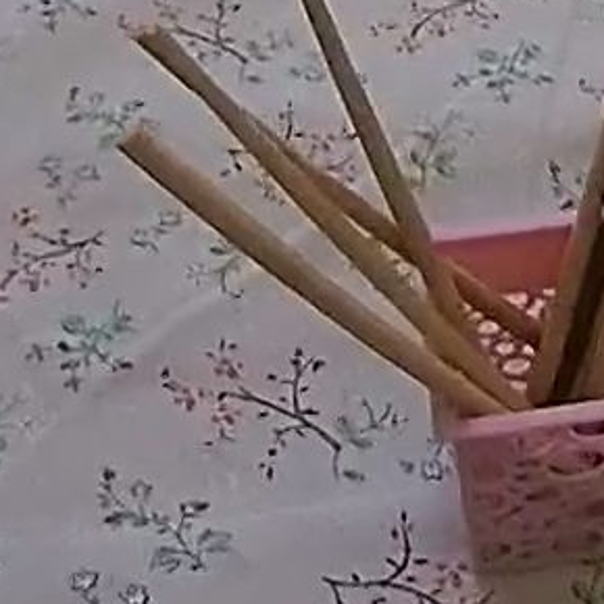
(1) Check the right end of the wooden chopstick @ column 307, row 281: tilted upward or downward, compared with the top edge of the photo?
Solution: Down
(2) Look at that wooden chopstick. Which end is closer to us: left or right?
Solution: Left
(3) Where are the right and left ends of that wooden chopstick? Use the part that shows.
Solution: column 497, row 418 and column 124, row 133
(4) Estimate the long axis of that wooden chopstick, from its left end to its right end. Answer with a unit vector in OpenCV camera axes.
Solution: (0.64, 0.50, 0.58)
